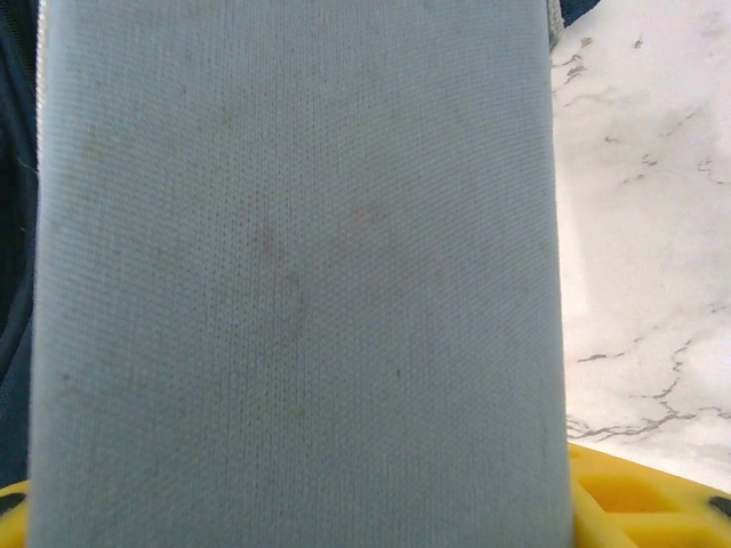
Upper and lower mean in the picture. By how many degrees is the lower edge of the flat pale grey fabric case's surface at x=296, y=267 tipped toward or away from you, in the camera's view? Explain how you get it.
Normal (right, down, forward): (0.21, -0.08, -0.97)
Result: Toward by 6 degrees

